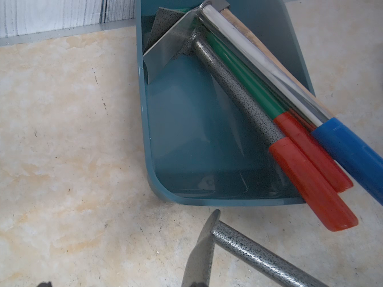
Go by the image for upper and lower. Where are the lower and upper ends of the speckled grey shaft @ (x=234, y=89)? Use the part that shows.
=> (x=277, y=141) and (x=193, y=39)
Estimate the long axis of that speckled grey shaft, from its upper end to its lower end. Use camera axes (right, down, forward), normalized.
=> x=0.52, y=0.79, z=-0.32
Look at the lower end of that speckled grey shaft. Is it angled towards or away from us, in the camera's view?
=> Towards us
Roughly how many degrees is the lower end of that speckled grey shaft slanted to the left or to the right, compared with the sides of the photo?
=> 39° to the right
